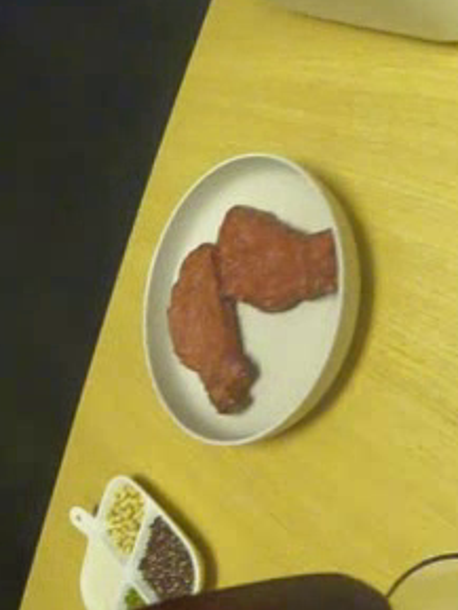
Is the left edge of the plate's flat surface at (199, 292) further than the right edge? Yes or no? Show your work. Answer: Normal (right, down, forward): [-0.72, -0.08, -0.69]
Result: Yes.
